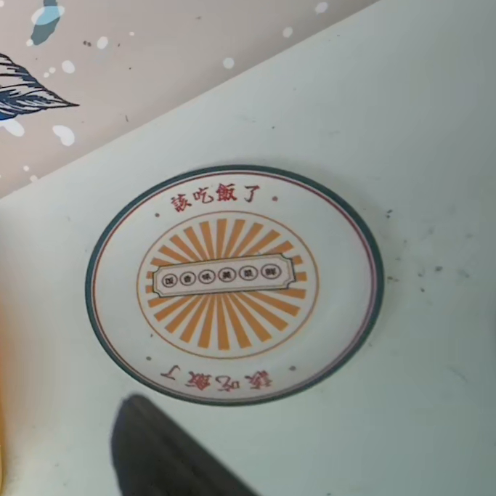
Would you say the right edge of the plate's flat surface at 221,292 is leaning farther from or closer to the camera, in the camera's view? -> closer
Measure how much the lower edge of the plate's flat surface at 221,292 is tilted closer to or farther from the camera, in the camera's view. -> 30° closer
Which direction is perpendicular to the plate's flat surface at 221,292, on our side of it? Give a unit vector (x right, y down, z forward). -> [-0.26, -0.54, -0.80]
